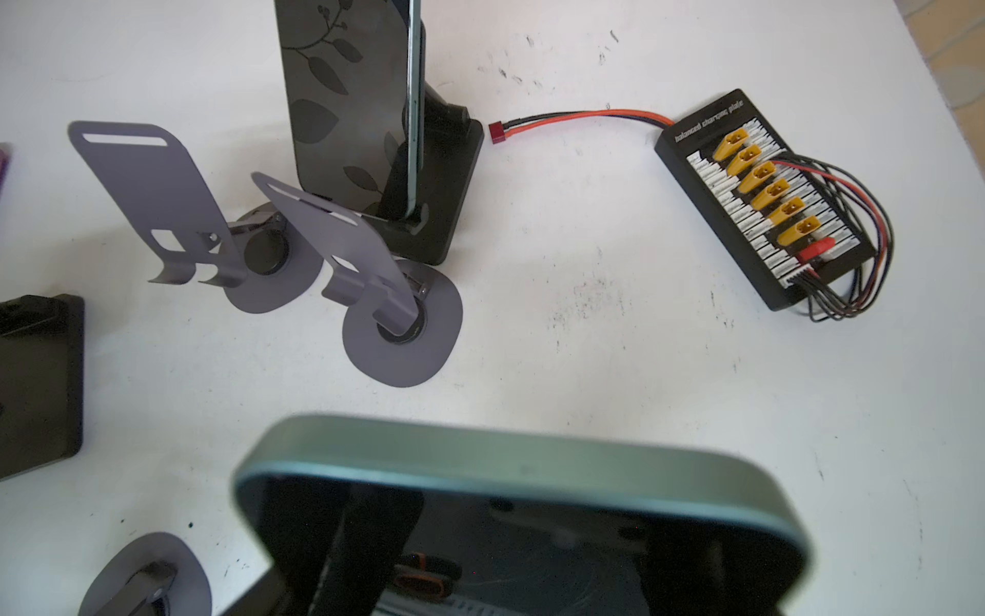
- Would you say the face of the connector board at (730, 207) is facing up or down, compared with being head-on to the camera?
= up
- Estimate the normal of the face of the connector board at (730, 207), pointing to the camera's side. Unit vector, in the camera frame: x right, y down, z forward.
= (-0.11, -0.23, -0.97)
